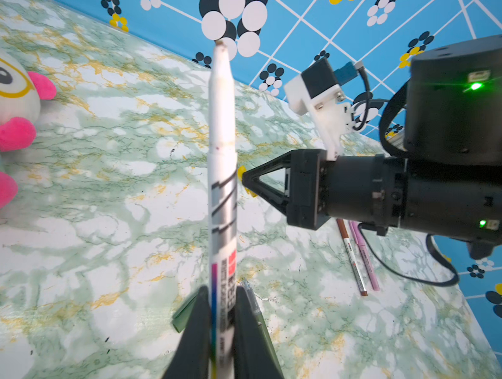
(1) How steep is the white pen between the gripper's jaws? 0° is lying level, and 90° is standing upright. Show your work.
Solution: Ends: lower <224, 378>; upper <223, 40>
Axis, upper to lower (right, down, forward): (-0.02, 0.98, 0.20)
Up: (0.54, -0.44, -0.72)
Result: 36 degrees
